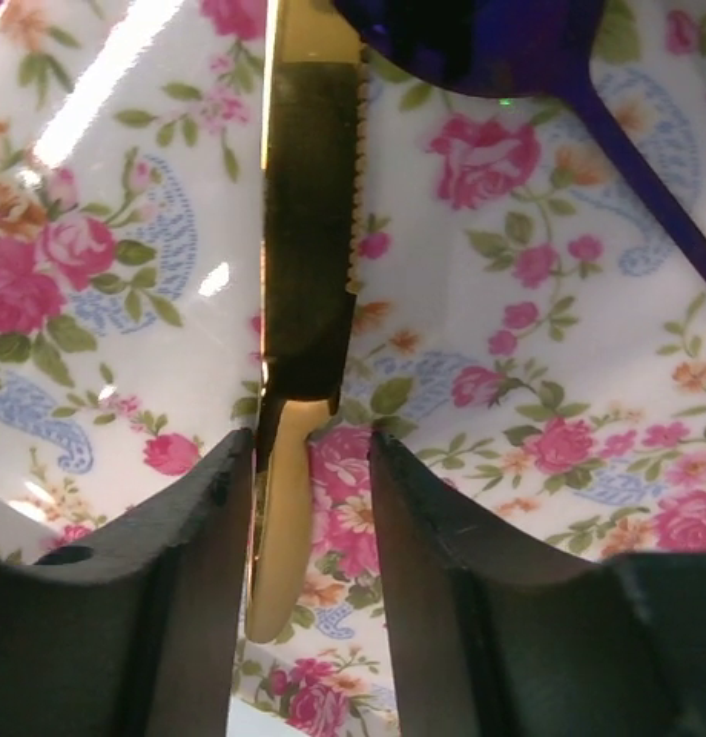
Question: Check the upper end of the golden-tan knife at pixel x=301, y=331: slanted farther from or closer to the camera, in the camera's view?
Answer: closer to the camera

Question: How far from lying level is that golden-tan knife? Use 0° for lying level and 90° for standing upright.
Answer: 1°

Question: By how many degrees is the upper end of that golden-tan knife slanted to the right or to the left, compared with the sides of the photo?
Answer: to the right by 6°

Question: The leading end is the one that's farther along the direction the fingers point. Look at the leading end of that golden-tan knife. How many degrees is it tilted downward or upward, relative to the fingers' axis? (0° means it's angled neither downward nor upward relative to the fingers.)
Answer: upward by 74°

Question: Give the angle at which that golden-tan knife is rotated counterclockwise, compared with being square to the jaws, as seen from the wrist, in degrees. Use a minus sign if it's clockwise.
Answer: -6

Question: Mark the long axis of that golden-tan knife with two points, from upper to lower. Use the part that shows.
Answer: x=333, y=1 and x=271, y=642

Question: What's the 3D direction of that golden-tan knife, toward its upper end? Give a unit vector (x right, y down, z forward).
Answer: [0.13, -0.82, -0.56]

